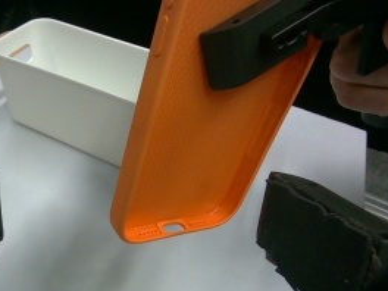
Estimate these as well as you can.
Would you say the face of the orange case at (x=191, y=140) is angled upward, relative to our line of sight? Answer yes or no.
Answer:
No.
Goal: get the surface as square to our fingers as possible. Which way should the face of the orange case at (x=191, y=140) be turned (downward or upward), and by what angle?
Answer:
Turn it 18° upward.
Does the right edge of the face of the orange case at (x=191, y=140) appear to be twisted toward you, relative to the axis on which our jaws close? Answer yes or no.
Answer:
No.
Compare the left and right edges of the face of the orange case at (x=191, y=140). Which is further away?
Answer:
The right edge.
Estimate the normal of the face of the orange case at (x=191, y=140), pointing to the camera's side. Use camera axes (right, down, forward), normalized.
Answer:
[0.63, 0.47, -0.62]
